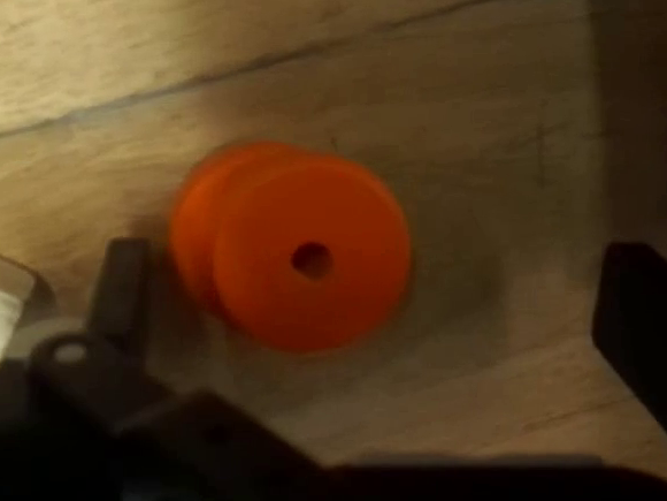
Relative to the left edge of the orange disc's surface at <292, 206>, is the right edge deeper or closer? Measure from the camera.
deeper

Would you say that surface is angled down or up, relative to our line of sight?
down

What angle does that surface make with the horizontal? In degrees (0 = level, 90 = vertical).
3°

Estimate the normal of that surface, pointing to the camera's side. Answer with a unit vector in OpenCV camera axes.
[0.20, 0.31, -0.93]

